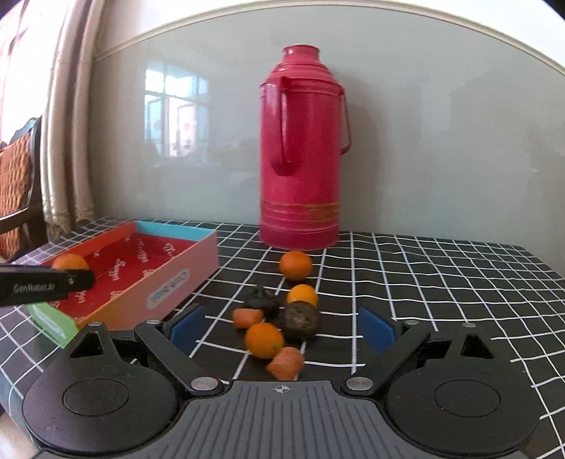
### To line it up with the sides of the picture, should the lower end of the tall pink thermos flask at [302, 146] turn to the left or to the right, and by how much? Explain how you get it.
Ends: lower [295, 250]; upper [308, 44]
Result: Turn it 4 degrees right

